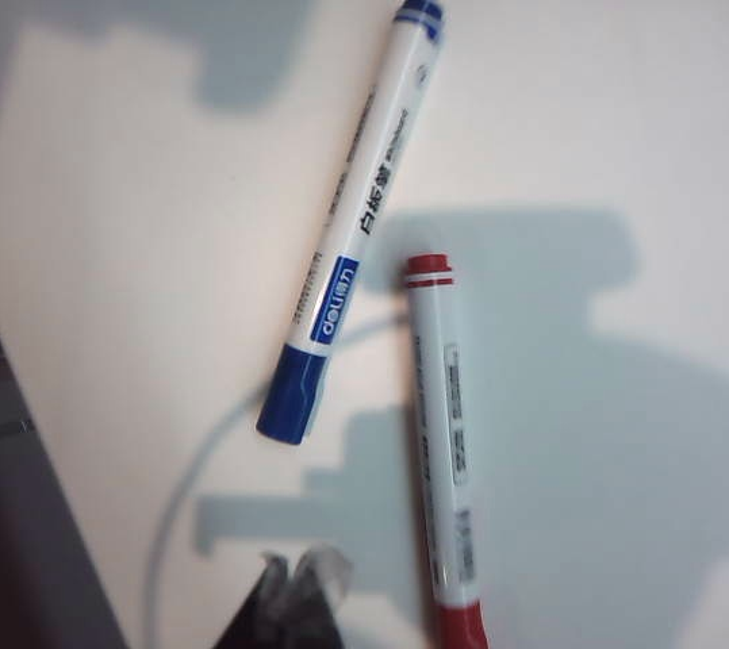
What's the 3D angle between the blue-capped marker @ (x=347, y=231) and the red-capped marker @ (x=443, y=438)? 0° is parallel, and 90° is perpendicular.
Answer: 24°
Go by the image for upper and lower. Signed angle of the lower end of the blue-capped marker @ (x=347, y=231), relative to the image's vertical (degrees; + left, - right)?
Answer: 19
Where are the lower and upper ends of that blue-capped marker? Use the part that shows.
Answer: (x=274, y=439) and (x=429, y=0)
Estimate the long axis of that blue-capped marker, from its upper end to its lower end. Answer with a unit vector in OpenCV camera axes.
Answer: (-0.34, 0.93, 0.14)
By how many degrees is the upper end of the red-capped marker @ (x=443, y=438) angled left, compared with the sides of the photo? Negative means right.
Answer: 4
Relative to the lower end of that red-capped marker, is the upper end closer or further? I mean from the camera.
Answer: Closer
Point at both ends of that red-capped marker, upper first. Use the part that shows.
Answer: (x=431, y=254) and (x=457, y=648)
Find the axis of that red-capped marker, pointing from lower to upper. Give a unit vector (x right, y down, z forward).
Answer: (-0.08, -0.99, -0.11)
